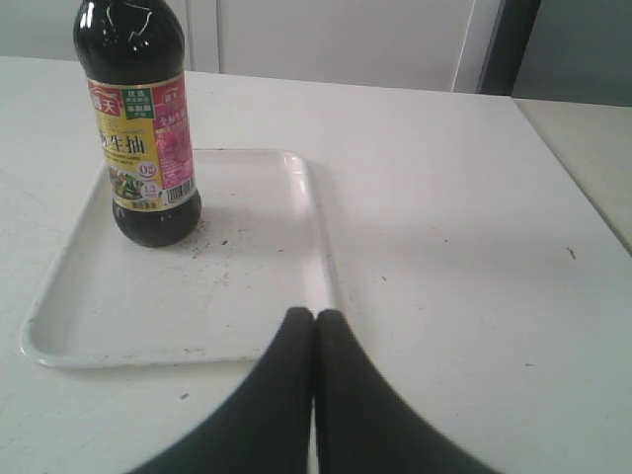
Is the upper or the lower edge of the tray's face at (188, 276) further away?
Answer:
the upper edge
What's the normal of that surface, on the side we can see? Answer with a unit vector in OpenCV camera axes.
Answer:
(0.07, -0.78, -0.62)
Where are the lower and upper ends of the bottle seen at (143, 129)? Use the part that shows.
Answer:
(158, 246) and (126, 0)
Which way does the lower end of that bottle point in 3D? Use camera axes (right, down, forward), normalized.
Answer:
(-0.09, 0.79, 0.61)
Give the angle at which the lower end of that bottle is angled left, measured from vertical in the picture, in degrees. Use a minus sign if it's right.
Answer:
-7
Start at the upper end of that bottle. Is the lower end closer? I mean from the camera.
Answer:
nope
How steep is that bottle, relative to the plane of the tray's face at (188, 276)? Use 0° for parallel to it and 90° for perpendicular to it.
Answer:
89 degrees
